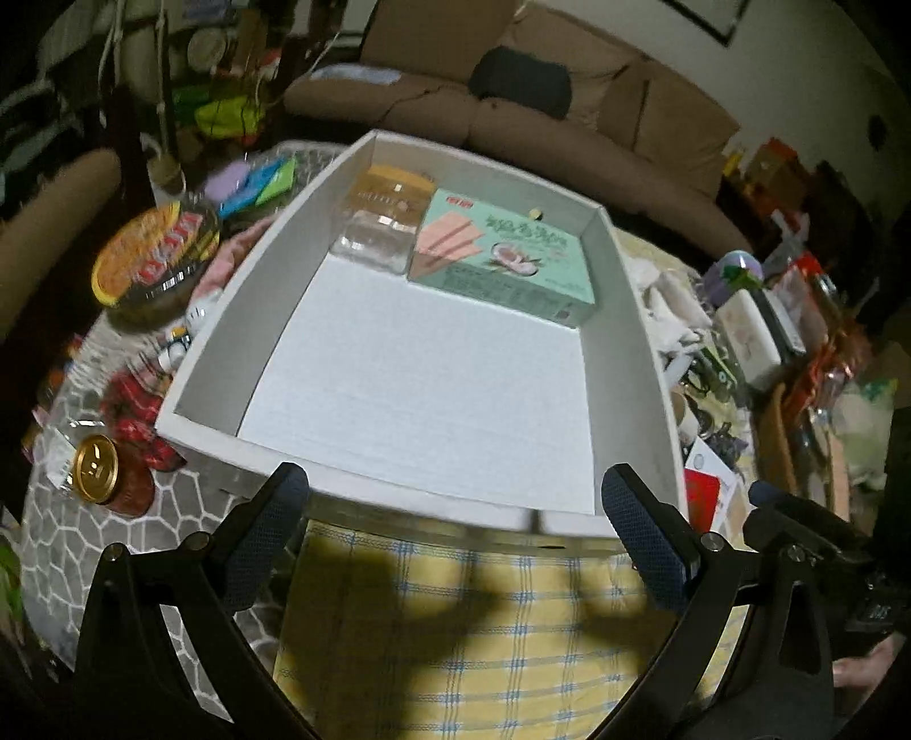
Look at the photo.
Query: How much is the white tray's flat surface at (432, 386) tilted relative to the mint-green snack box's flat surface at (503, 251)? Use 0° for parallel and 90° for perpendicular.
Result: 2 degrees
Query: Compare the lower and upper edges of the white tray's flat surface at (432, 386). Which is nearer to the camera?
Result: Lower
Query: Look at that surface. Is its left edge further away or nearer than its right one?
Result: Nearer
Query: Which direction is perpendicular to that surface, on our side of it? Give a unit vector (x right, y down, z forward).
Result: [0.28, -0.52, -0.80]
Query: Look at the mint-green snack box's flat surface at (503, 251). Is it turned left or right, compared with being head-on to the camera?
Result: Right
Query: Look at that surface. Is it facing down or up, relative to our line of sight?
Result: Up
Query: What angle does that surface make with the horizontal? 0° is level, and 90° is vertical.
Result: 0 degrees
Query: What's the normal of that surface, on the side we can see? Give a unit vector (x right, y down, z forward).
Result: [0.25, -0.52, -0.82]
